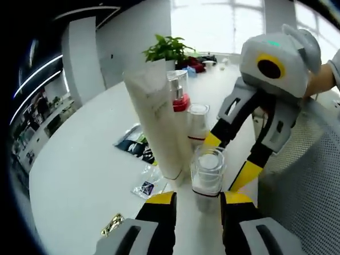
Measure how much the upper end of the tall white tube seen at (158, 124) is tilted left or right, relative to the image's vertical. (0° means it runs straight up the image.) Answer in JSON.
{"direction": "left", "degrees": 16}

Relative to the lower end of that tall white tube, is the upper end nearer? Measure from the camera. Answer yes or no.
Yes

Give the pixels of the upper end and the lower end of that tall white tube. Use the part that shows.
(144, 63) and (179, 184)

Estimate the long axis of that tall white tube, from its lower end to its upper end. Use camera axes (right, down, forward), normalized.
x=-0.20, y=-0.82, z=-0.53

